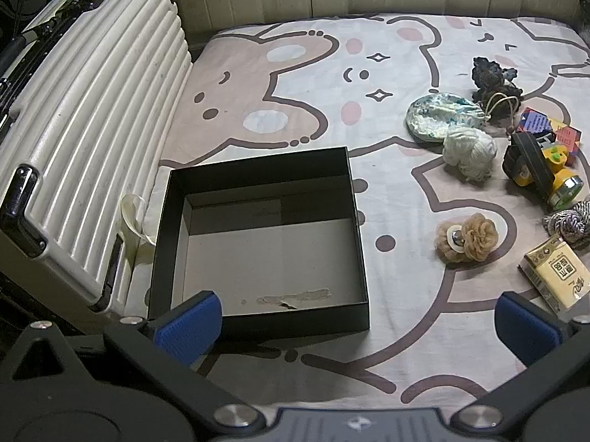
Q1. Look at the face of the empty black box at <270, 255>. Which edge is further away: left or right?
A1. Left

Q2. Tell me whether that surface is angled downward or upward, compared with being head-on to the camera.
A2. Up

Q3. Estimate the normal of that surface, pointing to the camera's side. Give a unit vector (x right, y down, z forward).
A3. x=-0.16, y=-0.54, z=-0.83

